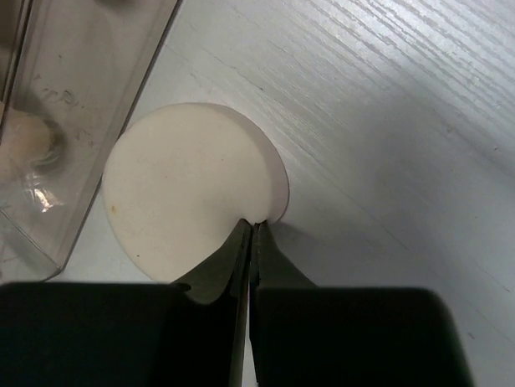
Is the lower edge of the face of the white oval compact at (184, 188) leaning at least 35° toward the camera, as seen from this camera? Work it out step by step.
Normal (right, down, forward): [-0.32, 0.22, -0.92]
Result: No.
